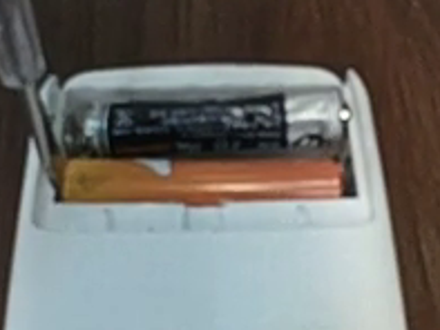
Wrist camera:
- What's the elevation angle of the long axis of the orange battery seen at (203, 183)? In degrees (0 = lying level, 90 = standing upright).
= 20°
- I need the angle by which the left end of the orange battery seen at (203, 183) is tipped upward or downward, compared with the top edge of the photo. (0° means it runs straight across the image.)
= down by 2°
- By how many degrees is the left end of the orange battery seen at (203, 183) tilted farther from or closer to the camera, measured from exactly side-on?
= farther by 1°
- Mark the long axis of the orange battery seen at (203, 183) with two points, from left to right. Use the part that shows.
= (63, 185) and (343, 177)
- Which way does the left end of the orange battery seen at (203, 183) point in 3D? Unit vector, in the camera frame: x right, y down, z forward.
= (-1.00, 0.03, -0.01)
